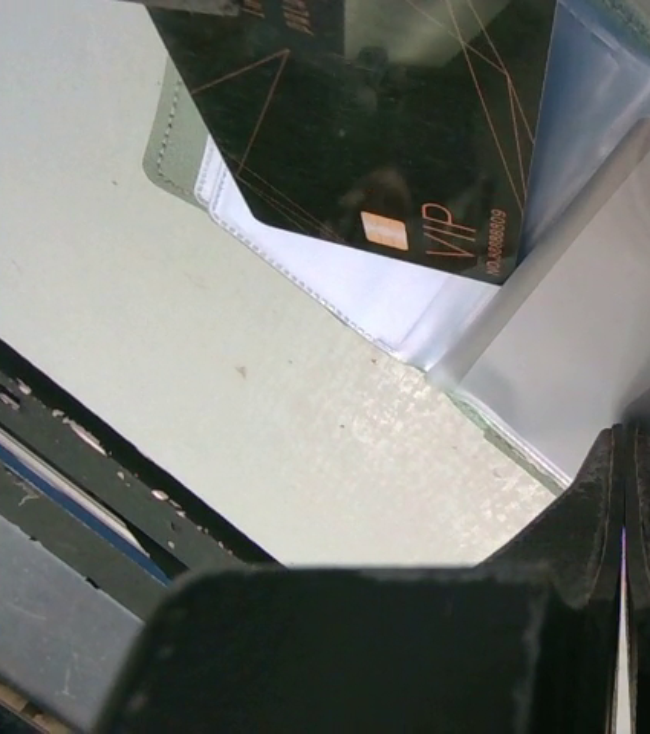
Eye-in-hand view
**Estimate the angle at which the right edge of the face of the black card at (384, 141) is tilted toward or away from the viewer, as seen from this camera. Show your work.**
Normal (right, down, forward): [-0.31, 0.79, -0.54]
Result: Toward by 21 degrees.

